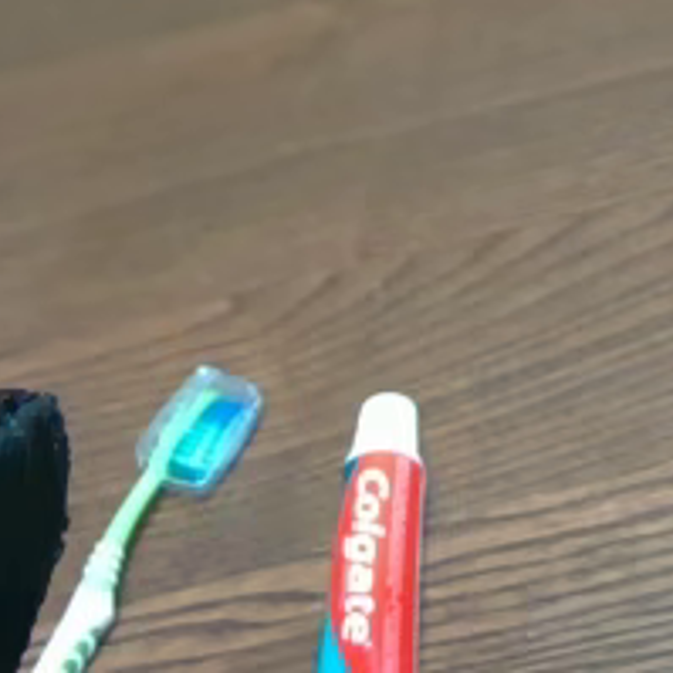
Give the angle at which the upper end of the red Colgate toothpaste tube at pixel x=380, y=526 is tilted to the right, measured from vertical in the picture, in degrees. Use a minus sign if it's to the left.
4
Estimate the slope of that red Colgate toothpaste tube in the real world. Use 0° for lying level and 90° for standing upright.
7°
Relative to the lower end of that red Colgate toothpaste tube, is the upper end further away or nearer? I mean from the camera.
further away
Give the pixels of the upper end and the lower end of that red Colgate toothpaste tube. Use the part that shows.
x=390, y=393 and x=369, y=671
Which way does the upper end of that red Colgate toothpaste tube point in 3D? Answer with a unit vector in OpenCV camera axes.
[0.08, -0.76, 0.64]
